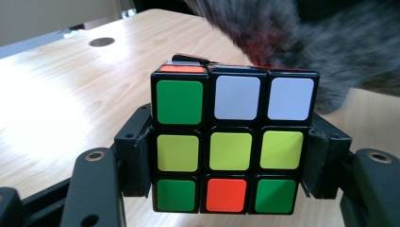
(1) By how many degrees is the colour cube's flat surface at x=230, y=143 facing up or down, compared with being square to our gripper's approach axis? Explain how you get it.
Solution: Normal (right, down, forward): [-0.03, 0.23, -0.97]
Fingers: [0.00, -0.32, 0.95]
Result: up by 5°
